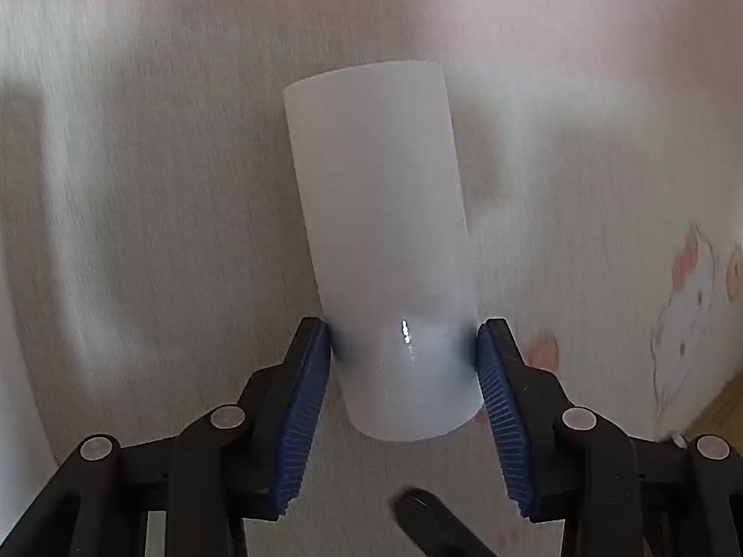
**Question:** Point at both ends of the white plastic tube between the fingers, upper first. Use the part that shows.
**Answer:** (366, 64) and (416, 441)

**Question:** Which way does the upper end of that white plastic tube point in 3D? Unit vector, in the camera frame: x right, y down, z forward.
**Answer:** (-0.14, -0.95, -0.28)

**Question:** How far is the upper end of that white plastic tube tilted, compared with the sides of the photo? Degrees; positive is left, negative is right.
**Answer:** 7

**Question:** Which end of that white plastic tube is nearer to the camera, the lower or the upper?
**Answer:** upper

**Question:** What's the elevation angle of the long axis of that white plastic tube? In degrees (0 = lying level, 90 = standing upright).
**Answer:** 4°

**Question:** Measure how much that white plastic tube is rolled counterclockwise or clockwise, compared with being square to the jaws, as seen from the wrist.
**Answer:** counterclockwise by 7°

